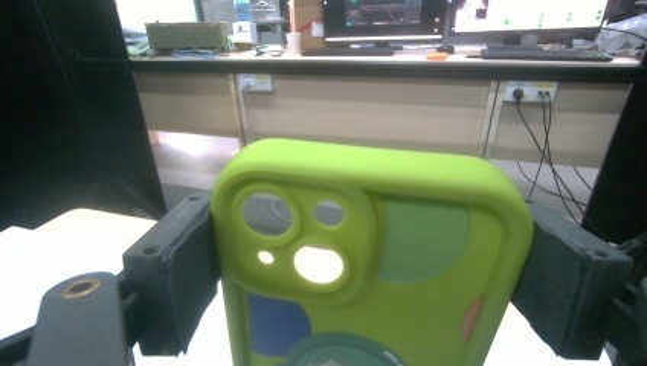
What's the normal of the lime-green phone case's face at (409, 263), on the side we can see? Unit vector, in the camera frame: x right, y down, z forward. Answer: [-0.11, 0.33, -0.94]
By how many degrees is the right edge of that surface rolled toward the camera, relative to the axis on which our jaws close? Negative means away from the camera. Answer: 6
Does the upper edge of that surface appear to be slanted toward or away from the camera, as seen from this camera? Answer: toward the camera
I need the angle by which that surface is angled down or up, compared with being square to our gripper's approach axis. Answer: down by 2°
